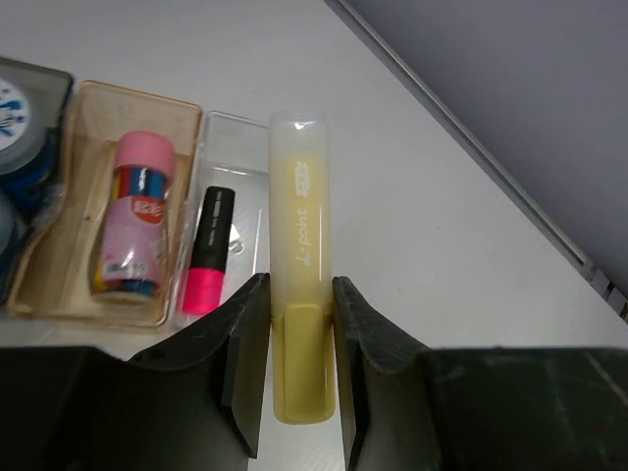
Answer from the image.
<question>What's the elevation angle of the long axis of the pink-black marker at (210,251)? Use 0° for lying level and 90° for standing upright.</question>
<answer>1 degree</answer>
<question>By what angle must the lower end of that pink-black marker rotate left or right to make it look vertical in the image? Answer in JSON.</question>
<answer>{"turn": "right", "degrees": 10}</answer>
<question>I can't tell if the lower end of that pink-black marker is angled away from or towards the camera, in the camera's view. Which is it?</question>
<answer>Towards</answer>
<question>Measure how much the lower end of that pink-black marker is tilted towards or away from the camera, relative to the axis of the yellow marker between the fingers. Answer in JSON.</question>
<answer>{"direction": "towards", "degrees": 11}</answer>
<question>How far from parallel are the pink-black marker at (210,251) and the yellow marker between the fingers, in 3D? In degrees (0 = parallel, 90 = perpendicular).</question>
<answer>13 degrees</answer>
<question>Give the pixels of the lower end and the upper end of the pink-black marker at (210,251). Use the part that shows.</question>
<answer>(199,316) and (221,187)</answer>
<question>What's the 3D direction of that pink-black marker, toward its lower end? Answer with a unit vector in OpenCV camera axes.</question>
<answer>(-0.05, 0.91, -0.41)</answer>
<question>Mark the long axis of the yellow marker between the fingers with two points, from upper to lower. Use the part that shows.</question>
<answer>(297,112) and (303,423)</answer>
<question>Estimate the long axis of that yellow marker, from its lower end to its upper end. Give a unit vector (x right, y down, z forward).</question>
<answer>(-0.02, -0.98, 0.20)</answer>
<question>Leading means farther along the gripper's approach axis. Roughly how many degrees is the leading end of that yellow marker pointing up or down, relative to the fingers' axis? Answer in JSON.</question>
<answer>{"direction": "up", "degrees": 29}</answer>
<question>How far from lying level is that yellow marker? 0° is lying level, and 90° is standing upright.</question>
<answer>10 degrees</answer>
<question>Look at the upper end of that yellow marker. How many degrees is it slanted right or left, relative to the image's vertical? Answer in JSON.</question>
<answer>{"direction": "left", "degrees": 1}</answer>
